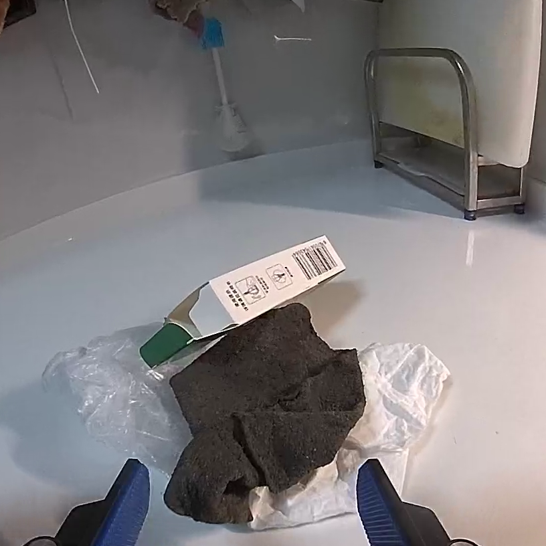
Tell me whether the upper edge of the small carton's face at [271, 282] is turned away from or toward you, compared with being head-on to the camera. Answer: Away
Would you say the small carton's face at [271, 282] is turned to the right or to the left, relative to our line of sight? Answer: Right
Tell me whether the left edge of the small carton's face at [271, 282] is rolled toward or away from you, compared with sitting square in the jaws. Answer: Toward
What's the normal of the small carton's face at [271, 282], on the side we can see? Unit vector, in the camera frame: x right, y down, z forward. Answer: x=0.55, y=-0.54, z=-0.64
